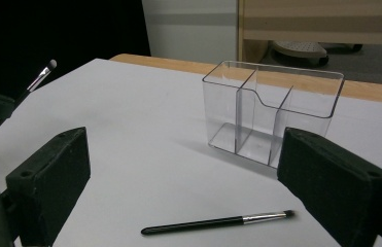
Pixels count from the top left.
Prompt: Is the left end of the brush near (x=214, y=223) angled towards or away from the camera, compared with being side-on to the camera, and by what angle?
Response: 5 degrees towards

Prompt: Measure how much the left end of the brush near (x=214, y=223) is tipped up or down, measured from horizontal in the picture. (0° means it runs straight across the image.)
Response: 7 degrees down

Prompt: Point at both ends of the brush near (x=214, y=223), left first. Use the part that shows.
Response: (x=141, y=231) and (x=295, y=214)

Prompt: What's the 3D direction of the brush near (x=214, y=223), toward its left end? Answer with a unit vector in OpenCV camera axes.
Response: (-0.99, 0.14, -0.05)

